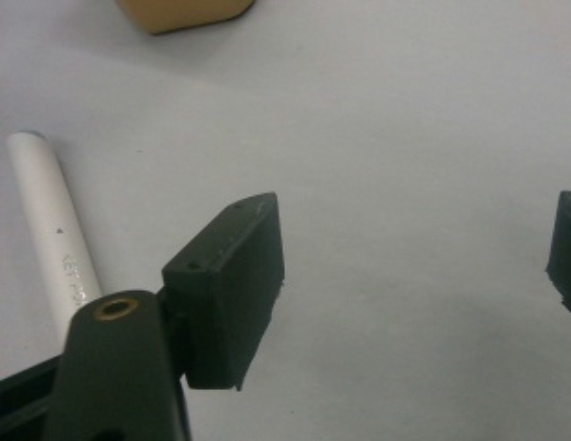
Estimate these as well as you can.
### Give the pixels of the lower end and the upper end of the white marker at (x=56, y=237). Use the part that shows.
(x=84, y=335) and (x=26, y=132)

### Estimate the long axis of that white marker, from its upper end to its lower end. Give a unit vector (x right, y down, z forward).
x=0.44, y=0.70, z=-0.56

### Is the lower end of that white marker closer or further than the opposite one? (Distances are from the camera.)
Closer.

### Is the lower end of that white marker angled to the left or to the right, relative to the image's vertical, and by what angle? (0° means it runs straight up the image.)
Right by 16°.

